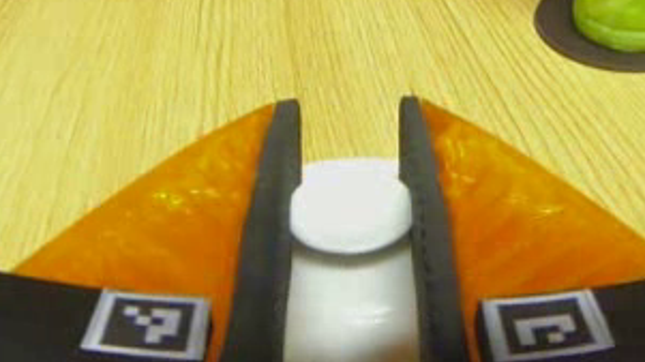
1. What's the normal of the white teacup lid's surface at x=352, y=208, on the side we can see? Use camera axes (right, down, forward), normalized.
x=-0.03, y=-0.65, z=-0.76
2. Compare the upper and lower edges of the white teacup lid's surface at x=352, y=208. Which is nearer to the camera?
lower
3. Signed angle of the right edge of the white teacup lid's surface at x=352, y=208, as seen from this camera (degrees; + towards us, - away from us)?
1
